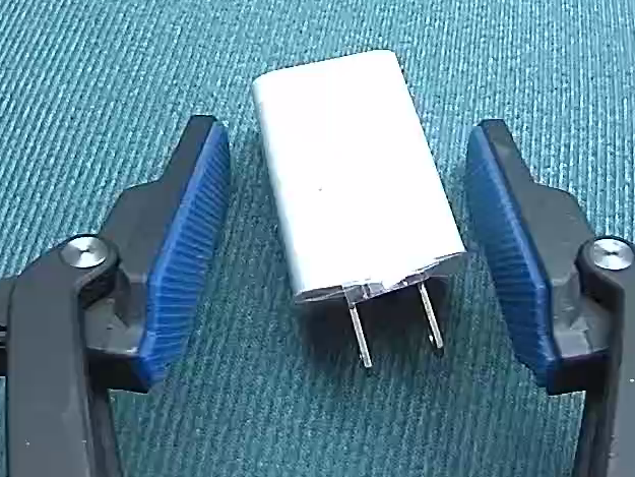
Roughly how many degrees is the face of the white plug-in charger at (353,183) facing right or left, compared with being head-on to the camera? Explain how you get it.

Normal (right, down, forward): x=-0.05, y=-0.27, z=-0.96
Result: 0°

